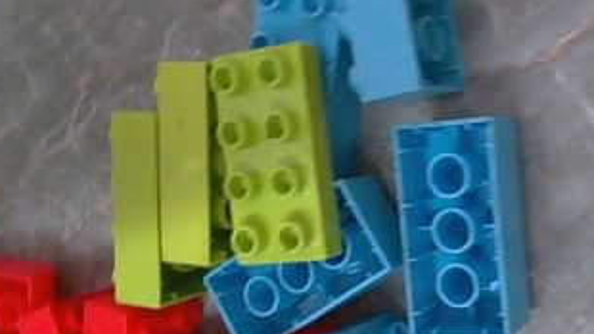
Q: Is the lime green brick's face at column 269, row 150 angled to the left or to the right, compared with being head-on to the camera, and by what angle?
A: To the left by 37 degrees
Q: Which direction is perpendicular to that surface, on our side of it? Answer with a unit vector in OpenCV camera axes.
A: x=-0.57, y=0.08, z=-0.82
